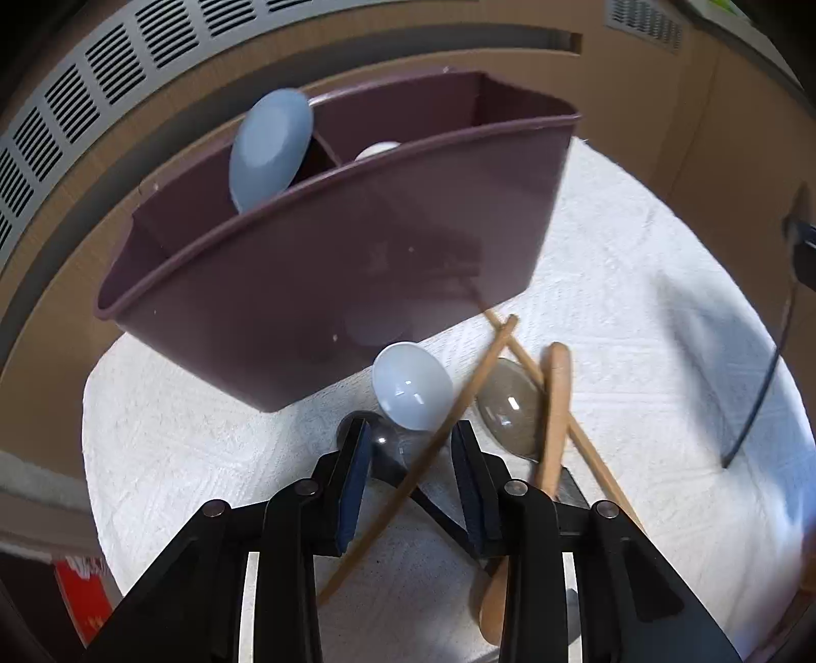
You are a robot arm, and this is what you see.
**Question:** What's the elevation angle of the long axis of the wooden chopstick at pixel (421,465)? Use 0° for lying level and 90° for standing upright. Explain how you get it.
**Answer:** Ends: upper (514,315); lower (315,603)
Axis, lower to upper (right, down, forward): [0.56, -0.77, 0.30]
Up: [-0.10, -0.46, -0.88]
Result: 2°

